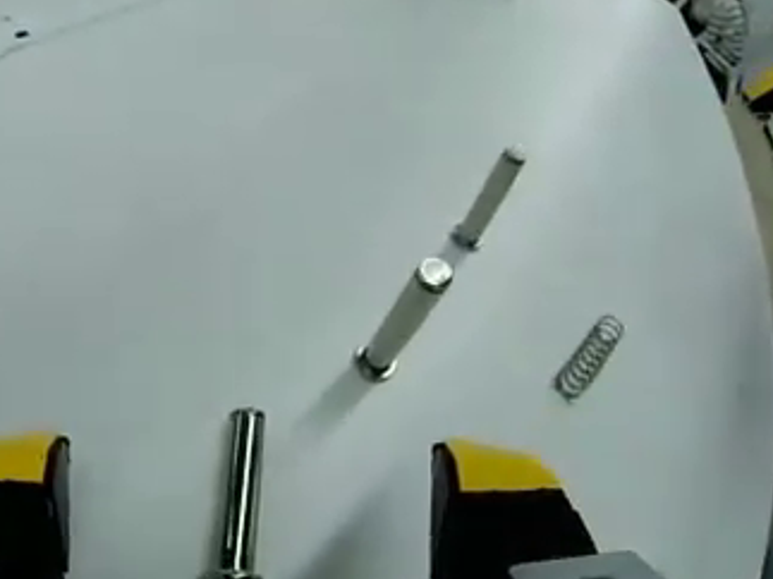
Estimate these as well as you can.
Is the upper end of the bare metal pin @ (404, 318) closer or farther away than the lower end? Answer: closer
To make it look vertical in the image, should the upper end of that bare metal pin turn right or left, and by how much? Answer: turn it left by 34 deg
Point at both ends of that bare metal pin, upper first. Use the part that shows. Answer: (443, 259) and (364, 376)
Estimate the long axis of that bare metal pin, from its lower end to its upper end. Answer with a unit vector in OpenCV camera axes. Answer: [0.33, -0.58, -0.75]
